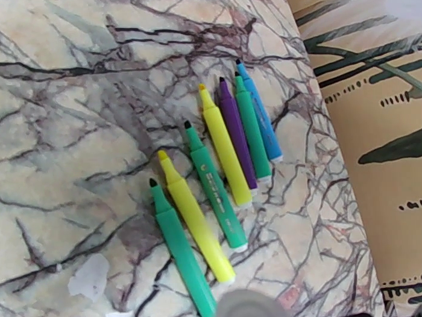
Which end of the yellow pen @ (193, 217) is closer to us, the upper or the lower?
upper
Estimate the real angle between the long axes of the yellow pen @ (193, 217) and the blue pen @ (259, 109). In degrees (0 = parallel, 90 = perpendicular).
10°
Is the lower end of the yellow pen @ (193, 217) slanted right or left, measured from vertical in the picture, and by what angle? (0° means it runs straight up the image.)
right by 28°
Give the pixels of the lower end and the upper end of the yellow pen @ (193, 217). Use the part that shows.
(228, 282) and (159, 151)
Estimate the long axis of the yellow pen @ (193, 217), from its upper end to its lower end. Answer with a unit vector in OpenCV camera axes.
x=0.44, y=0.89, z=0.13
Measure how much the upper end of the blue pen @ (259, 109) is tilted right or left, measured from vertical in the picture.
left by 20°
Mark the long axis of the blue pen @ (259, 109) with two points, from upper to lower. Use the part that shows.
(240, 58) and (278, 161)
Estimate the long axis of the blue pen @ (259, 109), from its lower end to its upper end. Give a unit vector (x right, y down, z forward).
x=-0.35, y=-0.94, z=0.02
